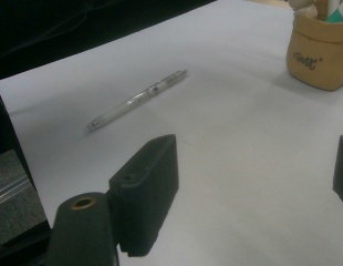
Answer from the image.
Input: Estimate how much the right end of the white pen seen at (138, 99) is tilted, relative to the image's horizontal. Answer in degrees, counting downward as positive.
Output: -30
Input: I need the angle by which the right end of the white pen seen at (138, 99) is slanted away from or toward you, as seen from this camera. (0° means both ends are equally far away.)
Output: 17 degrees away from me
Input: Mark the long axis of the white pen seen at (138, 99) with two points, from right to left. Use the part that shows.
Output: (187, 71) and (84, 130)
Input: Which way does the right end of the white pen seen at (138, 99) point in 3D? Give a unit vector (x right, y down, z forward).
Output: [0.77, -0.56, 0.30]
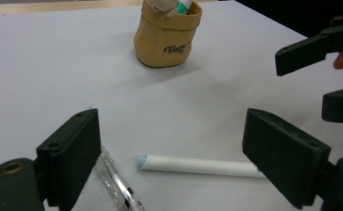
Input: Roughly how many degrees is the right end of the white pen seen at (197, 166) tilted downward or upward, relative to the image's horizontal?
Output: 4 degrees downward
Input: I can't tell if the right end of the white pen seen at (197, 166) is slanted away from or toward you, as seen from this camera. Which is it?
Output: Away from me
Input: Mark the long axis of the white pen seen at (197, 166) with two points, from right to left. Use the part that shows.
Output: (265, 171) and (136, 161)
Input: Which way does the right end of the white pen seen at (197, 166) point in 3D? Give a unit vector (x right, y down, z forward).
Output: [0.97, 0.12, 0.20]
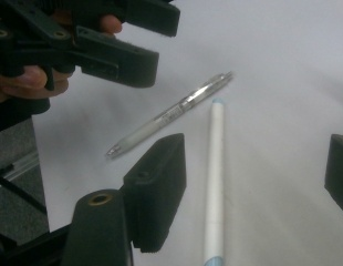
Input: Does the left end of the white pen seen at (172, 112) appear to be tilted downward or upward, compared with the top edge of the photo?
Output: Downward
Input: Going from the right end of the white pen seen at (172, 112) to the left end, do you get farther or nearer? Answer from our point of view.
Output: Nearer
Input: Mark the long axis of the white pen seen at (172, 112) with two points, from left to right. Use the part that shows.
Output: (107, 156) and (232, 73)
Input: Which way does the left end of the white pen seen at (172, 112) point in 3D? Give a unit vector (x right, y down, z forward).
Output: [-0.81, 0.58, -0.08]
